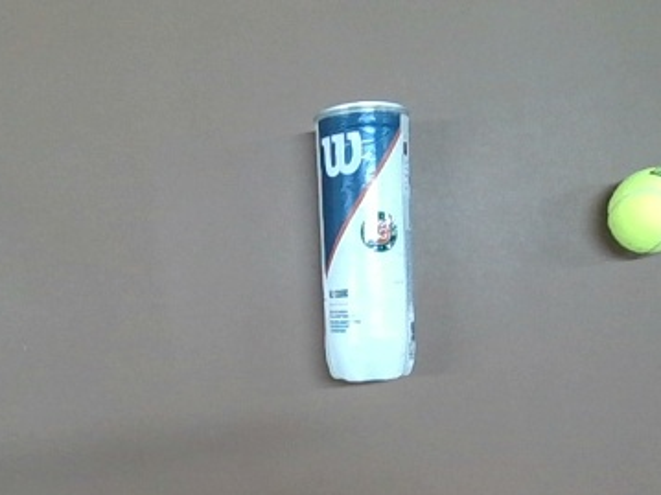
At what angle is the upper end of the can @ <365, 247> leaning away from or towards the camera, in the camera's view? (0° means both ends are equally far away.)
3° away.
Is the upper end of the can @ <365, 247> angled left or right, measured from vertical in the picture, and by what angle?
5° left.
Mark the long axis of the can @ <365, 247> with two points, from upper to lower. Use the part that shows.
<353, 102> and <376, 380>
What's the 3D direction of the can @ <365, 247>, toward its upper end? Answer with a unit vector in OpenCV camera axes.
x=-0.10, y=-0.99, z=0.06
